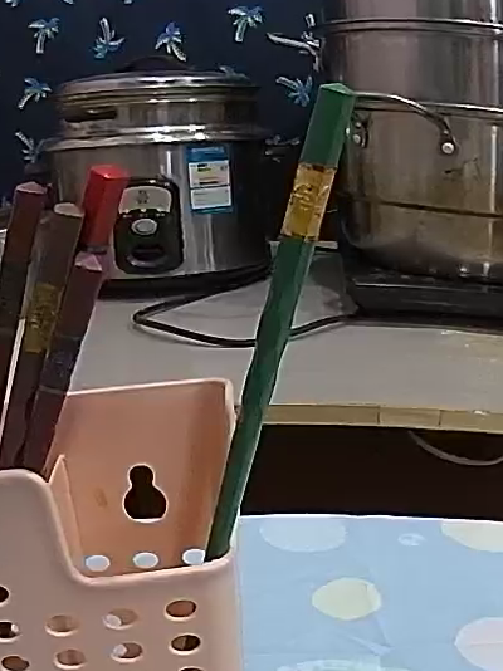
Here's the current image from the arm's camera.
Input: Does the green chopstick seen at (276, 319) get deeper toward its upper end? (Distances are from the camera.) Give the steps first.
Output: Ends: upper (338, 84); lower (213, 560)
Axis, lower to upper (right, down, forward): [0.22, -0.90, -0.39]
Result: No
